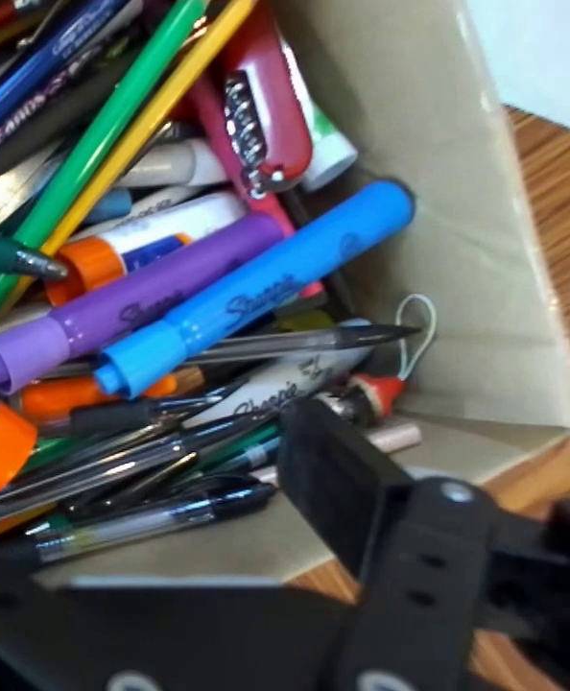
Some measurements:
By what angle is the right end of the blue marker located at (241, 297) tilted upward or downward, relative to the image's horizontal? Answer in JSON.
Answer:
{"direction": "up", "degrees": 32}
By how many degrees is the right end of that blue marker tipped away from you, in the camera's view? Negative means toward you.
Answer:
31
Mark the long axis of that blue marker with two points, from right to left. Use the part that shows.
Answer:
(409, 193) and (98, 385)
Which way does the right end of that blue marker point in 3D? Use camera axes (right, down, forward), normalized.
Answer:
(0.71, -0.50, 0.50)
